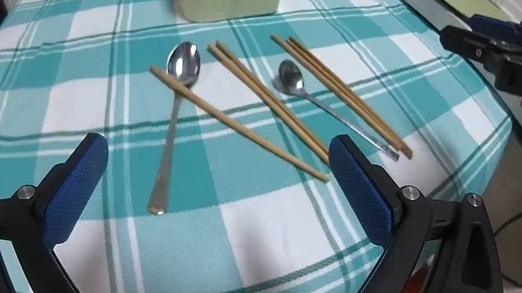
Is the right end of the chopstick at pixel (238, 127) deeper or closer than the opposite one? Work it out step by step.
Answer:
Ends: right (328, 180); left (149, 68)
Axis, left to right (right, down, forward): (0.83, 0.53, -0.16)
Result: Closer.
